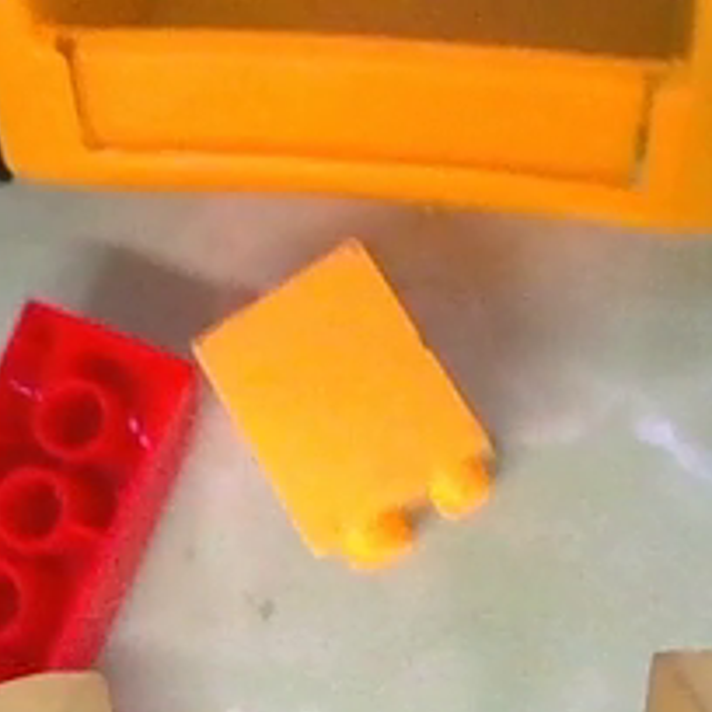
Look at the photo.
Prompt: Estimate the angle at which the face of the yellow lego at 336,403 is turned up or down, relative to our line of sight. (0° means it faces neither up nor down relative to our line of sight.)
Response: up by 7 degrees

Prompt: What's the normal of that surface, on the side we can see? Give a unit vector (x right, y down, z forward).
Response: (-0.15, -0.16, -0.98)

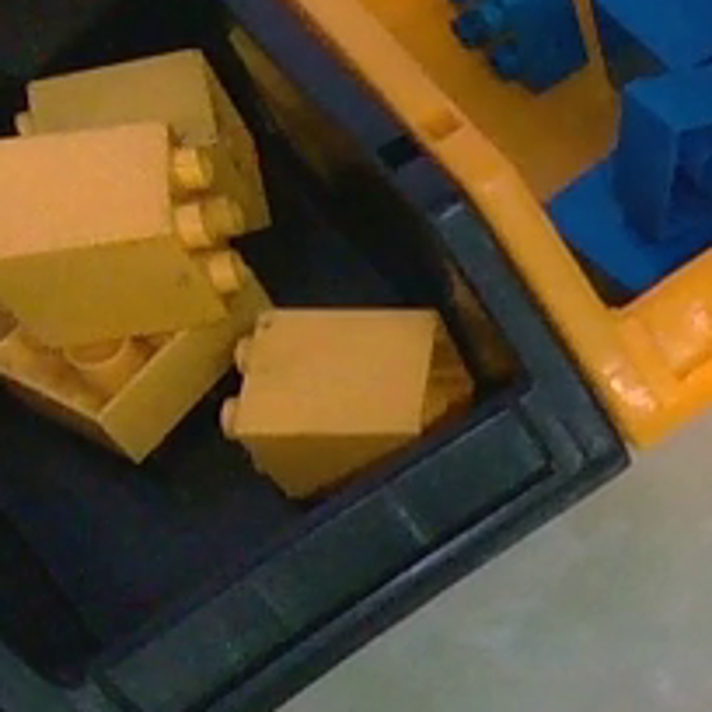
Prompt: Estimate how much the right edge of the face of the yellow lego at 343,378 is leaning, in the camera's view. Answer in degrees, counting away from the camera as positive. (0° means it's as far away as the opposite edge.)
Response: -21

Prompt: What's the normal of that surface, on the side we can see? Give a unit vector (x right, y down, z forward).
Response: (-0.30, -0.53, -0.80)

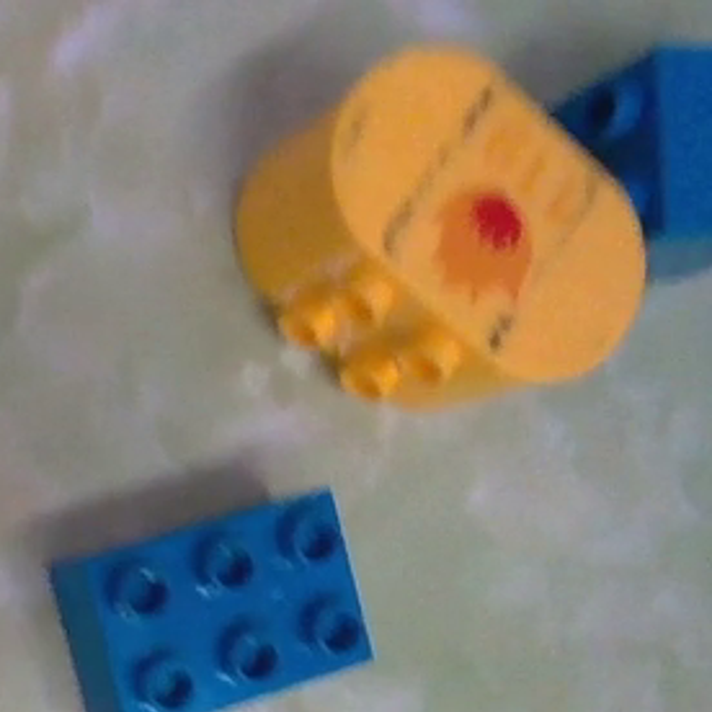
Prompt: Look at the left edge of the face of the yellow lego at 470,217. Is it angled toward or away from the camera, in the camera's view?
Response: toward

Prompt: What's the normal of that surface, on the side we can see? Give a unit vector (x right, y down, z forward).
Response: (0.53, -0.15, -0.83)

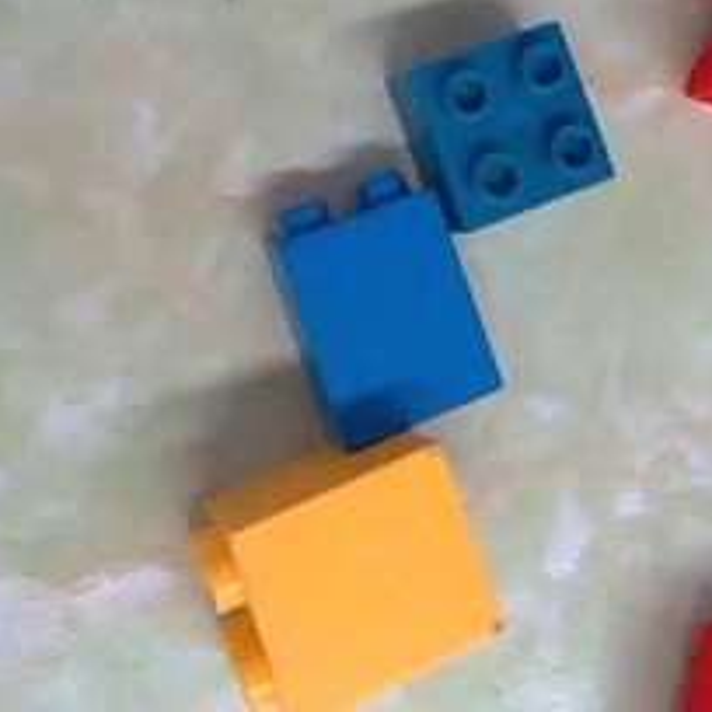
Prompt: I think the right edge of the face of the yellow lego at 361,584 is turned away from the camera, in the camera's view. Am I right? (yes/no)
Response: yes

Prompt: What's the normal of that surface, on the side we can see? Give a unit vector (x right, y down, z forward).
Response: (0.21, 0.07, -0.97)

